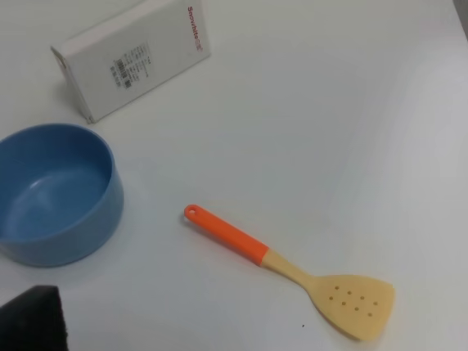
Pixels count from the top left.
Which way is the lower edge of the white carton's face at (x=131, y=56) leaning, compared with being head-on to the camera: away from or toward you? Away
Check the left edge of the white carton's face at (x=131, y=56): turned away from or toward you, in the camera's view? Toward
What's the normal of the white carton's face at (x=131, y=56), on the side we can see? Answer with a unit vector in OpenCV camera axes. (0.64, 0.53, -0.56)
